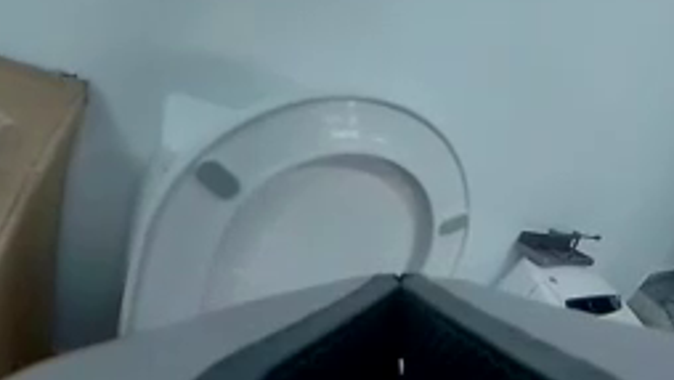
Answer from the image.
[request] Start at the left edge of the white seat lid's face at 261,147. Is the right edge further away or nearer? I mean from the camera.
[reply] Further away.
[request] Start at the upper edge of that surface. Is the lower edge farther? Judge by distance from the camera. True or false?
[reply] True.
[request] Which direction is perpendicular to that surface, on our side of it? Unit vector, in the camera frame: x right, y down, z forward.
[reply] x=0.35, y=0.46, z=-0.82
